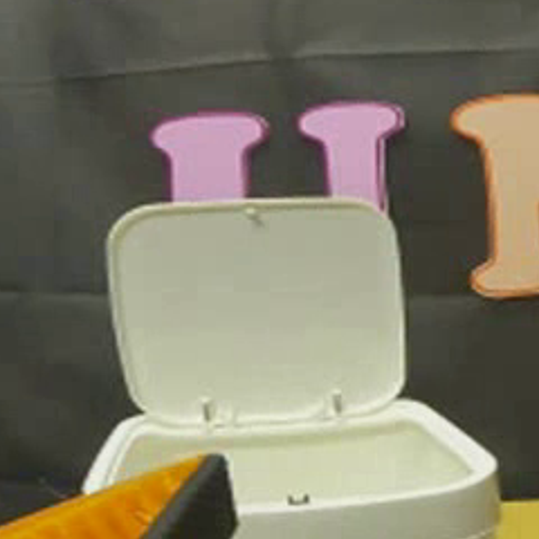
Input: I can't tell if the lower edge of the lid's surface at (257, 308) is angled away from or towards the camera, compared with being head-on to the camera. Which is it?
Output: Away
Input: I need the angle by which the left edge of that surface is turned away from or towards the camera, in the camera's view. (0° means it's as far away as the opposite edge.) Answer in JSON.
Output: {"direction": "towards", "degrees": 4}
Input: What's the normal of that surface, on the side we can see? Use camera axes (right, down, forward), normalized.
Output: x=0.08, y=0.23, z=-0.97
